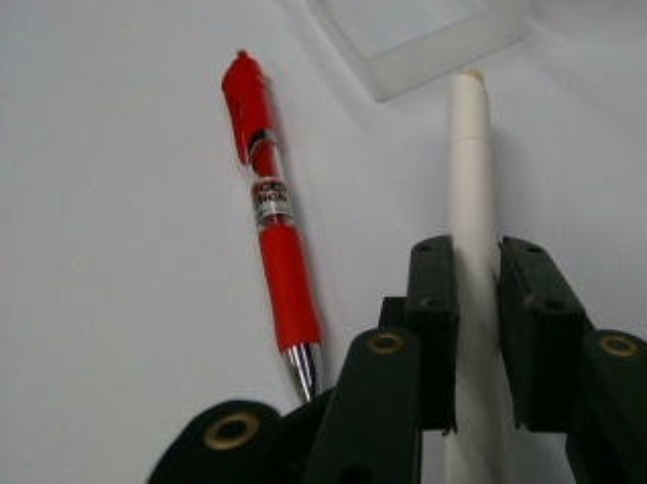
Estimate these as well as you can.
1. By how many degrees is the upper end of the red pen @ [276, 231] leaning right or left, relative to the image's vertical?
left by 12 degrees
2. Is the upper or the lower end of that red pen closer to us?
lower
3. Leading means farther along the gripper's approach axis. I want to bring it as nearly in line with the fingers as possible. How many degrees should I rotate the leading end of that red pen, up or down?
turn it down by 43 degrees
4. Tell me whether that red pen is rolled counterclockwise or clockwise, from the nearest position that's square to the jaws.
counterclockwise
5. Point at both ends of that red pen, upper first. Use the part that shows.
[238, 52] and [313, 399]
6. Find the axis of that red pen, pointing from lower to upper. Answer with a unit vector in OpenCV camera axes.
(-0.22, -0.82, 0.52)
